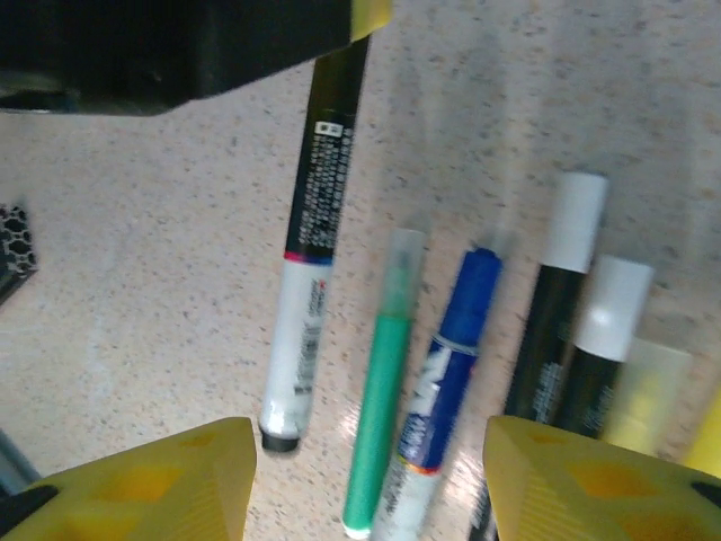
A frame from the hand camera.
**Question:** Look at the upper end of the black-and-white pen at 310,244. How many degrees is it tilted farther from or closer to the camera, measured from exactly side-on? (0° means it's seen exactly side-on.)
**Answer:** closer by 6 deg

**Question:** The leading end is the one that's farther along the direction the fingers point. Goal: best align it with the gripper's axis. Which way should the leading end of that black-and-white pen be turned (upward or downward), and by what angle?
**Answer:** turn it down by 72 deg

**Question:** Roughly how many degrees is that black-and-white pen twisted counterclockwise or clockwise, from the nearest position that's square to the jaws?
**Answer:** CW by 11 deg

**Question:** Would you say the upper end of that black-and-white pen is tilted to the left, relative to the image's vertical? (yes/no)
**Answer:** no

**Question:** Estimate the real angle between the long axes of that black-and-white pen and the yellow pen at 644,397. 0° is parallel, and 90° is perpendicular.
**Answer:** 4 deg

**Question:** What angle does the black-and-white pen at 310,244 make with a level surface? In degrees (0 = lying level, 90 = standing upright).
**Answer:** 1 deg

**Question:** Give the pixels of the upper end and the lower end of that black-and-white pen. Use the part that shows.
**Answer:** 345,28 and 278,452

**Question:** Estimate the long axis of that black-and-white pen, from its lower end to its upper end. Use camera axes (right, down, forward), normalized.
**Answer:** [0.17, -0.98, -0.13]

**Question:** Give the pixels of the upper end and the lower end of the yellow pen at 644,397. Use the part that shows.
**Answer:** 663,345 and 624,450

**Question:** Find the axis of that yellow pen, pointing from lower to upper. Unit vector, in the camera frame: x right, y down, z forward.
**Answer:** [0.23, -0.96, -0.17]

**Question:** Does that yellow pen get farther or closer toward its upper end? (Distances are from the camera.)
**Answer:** closer

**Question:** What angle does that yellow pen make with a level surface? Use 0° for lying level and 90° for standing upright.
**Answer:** 1 deg

